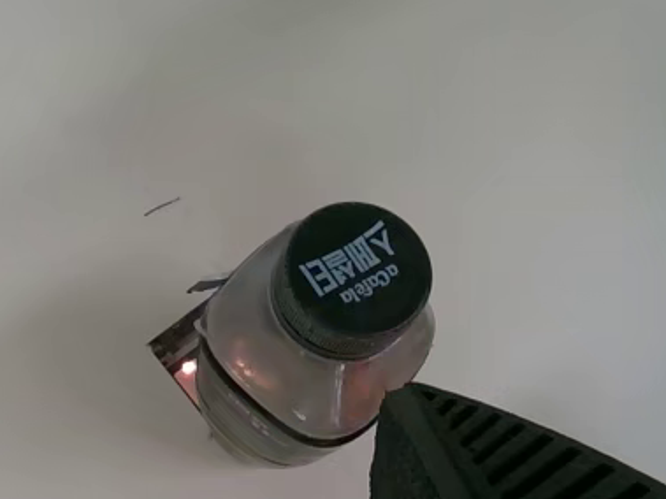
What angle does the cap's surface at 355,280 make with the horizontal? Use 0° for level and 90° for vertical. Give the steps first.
Normal (right, down, forward): (0.24, -0.43, -0.87)
Up: (0.23, -0.40, -0.89)
Result: 2°.
